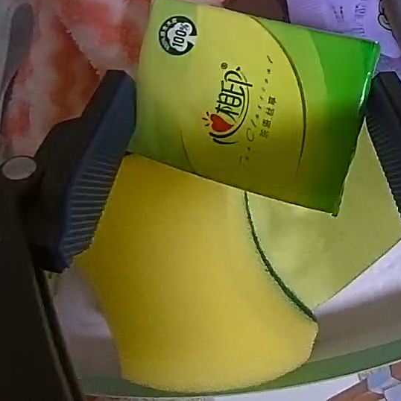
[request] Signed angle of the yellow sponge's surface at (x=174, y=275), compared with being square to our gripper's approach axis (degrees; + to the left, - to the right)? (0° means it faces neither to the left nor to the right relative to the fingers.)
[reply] 3
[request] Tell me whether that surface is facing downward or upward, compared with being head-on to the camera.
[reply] down
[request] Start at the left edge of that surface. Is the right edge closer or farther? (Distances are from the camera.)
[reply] closer
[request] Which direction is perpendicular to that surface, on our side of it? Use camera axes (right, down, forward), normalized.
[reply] [-0.14, 0.26, -0.96]
